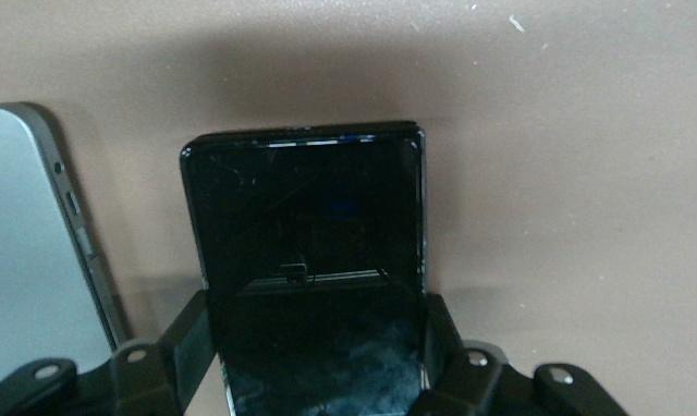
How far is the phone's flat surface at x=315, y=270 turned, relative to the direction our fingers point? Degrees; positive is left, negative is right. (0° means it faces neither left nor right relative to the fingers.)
0
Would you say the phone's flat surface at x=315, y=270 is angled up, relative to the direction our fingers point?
no
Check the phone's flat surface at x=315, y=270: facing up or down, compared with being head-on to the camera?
down
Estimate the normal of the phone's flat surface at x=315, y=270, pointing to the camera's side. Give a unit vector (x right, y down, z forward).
[0.00, 0.37, -0.93]
